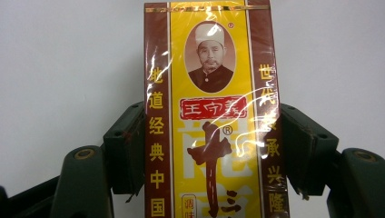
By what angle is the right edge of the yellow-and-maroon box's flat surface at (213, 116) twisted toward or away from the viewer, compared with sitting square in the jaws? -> 1 deg away from the viewer
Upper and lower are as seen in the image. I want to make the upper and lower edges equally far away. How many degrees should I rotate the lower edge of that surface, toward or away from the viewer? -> Turn it 6 deg away from the viewer
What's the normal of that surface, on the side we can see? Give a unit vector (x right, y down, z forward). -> (0.02, -0.14, -0.99)
